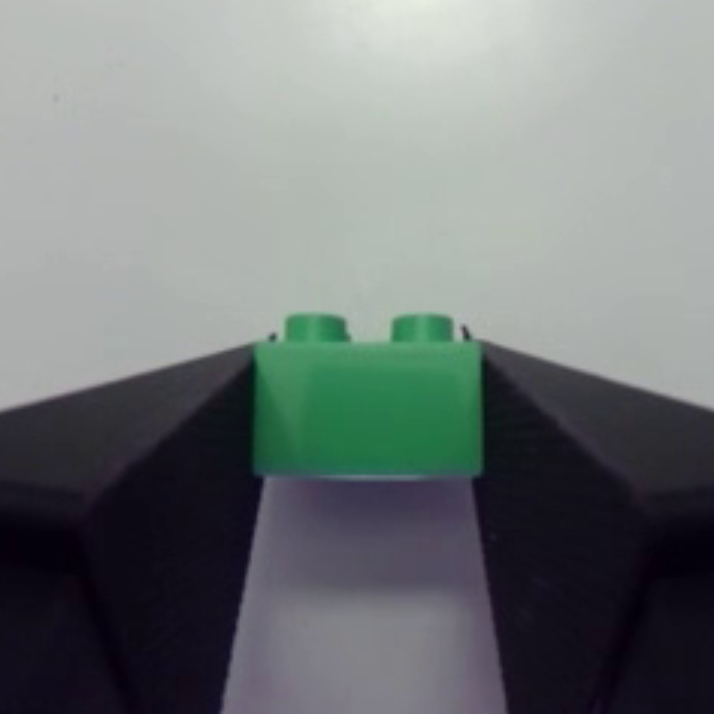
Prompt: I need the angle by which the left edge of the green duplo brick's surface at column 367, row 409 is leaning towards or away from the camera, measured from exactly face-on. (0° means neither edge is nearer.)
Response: Away from the camera by 1 deg.

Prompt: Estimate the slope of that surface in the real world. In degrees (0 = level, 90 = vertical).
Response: 7 deg.

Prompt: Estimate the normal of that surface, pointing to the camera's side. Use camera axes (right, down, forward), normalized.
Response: (-0.03, 0.01, -1.00)

